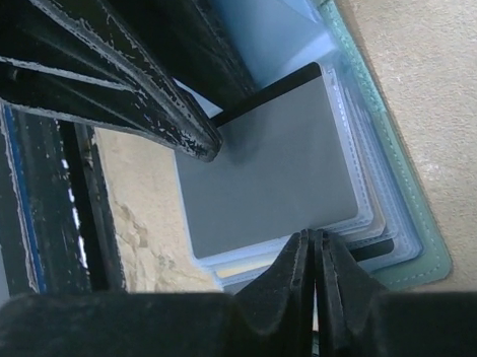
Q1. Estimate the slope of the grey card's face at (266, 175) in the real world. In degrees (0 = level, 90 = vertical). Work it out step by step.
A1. Normal (right, down, forward): [-0.70, 0.04, -0.72]
Up: [-0.69, 0.14, -0.71]
Result: 5 deg

